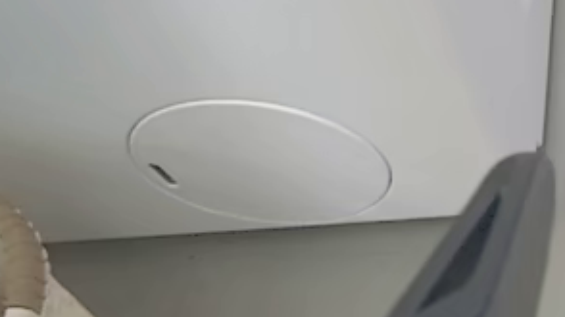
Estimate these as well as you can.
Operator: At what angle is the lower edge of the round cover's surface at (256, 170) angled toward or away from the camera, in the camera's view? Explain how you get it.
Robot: Normal (right, down, forward): x=-0.18, y=0.86, z=-0.47
Result: 62° away
